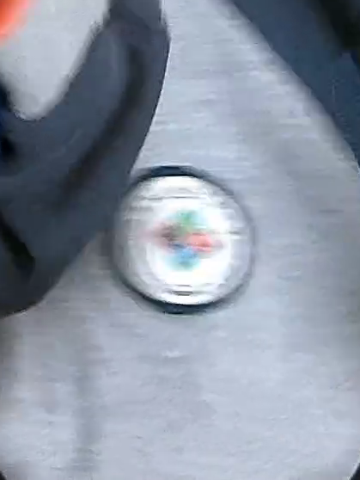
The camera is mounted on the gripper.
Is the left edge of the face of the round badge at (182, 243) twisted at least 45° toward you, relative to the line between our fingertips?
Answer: No.
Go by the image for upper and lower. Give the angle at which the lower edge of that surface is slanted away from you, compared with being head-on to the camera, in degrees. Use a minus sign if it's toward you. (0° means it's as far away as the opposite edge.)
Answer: -4
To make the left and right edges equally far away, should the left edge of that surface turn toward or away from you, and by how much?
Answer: Turn it away from me by 27°.
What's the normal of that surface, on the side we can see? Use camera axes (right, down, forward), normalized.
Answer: [0.45, -0.07, -0.89]
